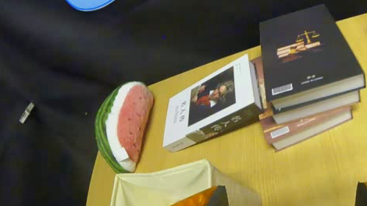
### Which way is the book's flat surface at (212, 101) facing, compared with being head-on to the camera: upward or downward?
Up

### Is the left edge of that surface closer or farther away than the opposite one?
Farther away

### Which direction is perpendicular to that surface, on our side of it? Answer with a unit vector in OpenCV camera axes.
[-0.72, -0.50, -0.48]

